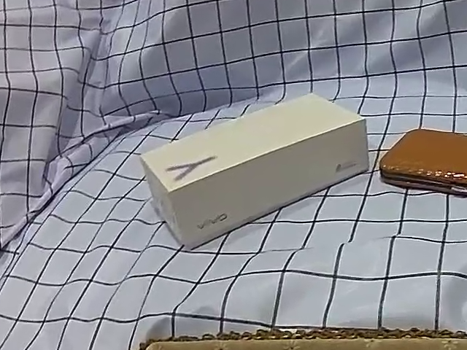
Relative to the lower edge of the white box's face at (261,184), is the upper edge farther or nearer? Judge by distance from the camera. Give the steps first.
Normal (right, down, forward): (0.38, 0.33, -0.86)
Result: Nearer.

